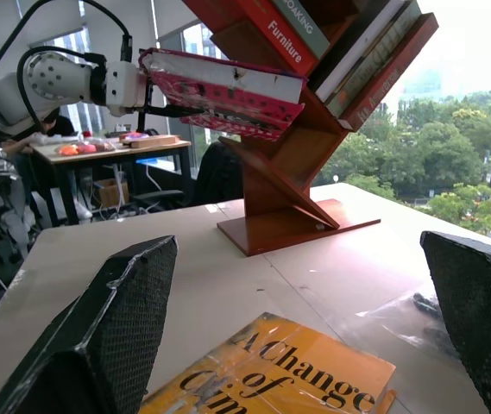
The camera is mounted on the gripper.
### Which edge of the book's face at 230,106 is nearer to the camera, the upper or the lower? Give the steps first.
Normal (right, down, forward): x=-0.27, y=0.96, z=-0.10
Result: Upper.

